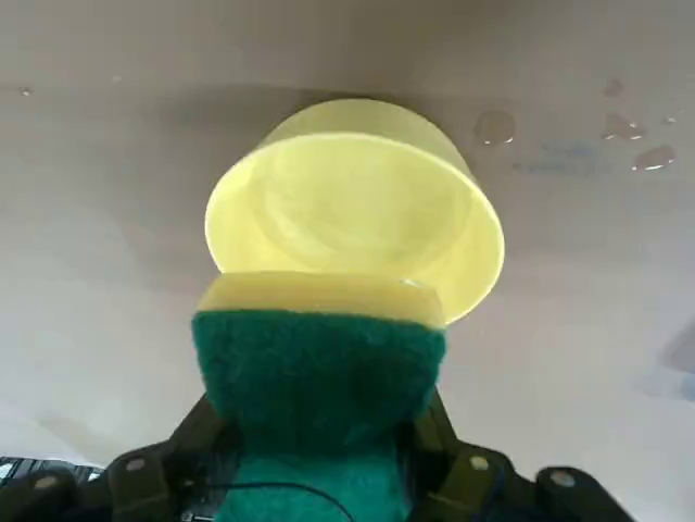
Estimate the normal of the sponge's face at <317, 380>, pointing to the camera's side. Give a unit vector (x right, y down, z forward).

(-0.01, 0.40, -0.91)

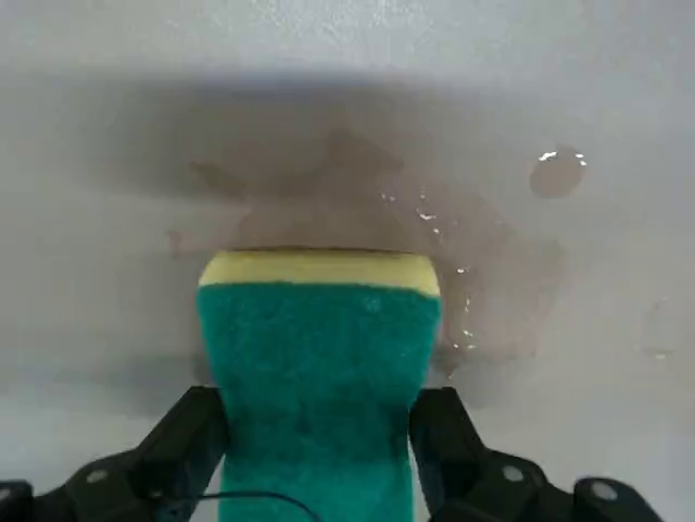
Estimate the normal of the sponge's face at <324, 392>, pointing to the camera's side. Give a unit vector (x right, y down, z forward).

(0.02, 0.26, -0.97)

